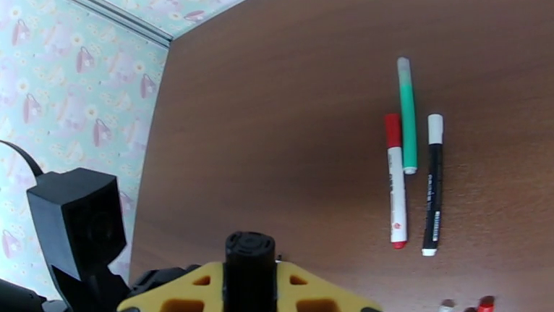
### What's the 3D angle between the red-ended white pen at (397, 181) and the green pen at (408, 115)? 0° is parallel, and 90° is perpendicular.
4°

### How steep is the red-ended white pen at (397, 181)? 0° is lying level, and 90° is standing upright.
0°

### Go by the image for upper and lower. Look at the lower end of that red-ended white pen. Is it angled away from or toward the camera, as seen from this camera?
toward

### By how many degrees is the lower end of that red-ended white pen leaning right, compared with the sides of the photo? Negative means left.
3

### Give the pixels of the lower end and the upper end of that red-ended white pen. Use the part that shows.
(398, 248) and (390, 113)

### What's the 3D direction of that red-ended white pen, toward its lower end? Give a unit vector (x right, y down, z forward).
x=-0.02, y=0.96, z=-0.26

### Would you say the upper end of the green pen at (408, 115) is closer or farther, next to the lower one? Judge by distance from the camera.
farther

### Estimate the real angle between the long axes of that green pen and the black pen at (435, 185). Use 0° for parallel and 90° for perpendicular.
2°

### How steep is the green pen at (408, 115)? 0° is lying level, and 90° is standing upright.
0°

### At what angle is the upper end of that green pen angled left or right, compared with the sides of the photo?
left by 4°

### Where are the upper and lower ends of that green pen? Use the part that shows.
(401, 57) and (410, 174)

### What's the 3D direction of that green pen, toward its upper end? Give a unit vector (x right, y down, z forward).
x=0.08, y=-0.97, z=0.21

